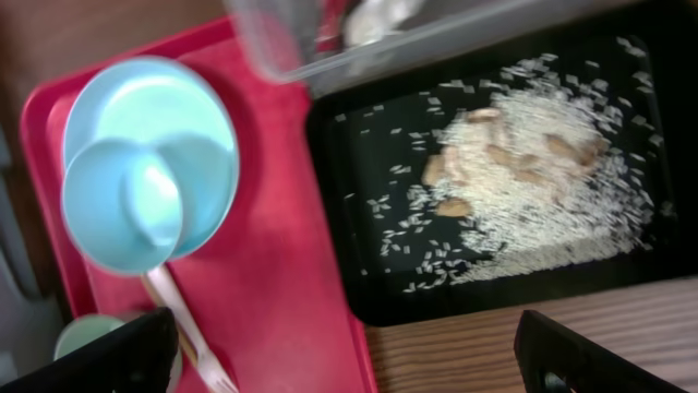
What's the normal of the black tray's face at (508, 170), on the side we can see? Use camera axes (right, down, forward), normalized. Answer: [-0.18, 0.11, -0.98]
